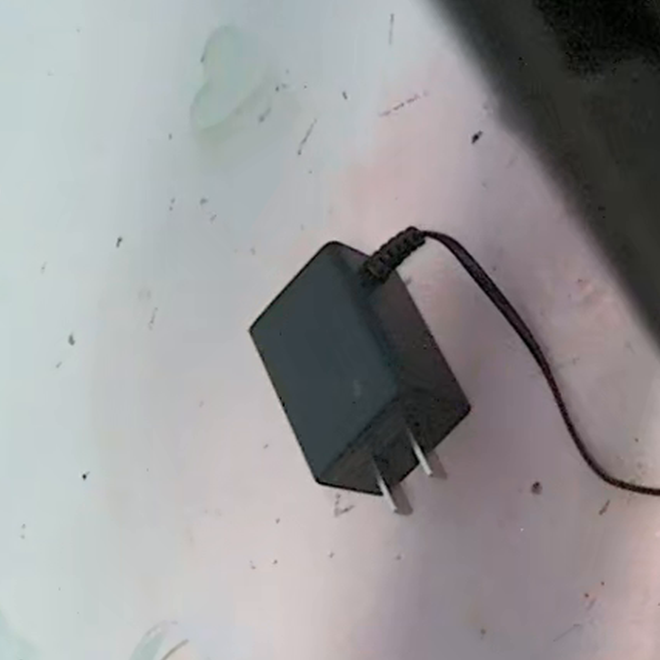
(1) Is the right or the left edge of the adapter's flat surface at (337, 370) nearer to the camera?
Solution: right
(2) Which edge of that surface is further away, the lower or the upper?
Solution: upper
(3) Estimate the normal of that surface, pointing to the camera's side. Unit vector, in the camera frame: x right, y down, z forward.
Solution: [-0.71, -0.23, -0.67]
